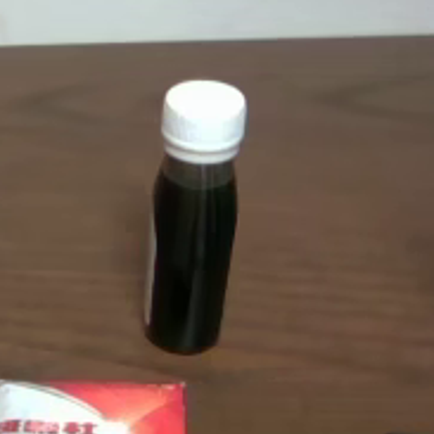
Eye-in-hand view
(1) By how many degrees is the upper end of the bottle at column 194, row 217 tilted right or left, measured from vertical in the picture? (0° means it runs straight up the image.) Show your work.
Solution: Ends: upper column 212, row 81; lower column 175, row 352
Result: right by 8°
